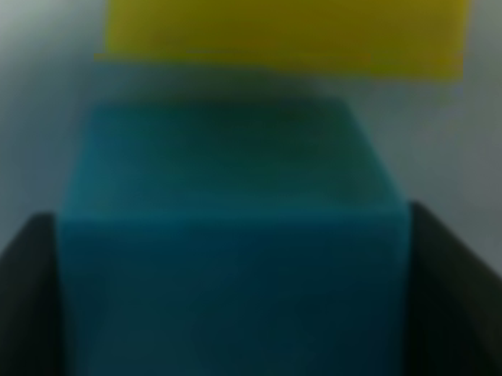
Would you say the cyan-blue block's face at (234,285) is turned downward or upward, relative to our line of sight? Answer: down
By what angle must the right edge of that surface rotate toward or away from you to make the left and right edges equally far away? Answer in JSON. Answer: {"turn": "toward", "degrees": 6}
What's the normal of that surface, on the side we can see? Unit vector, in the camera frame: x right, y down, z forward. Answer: x=0.11, y=0.39, z=-0.91
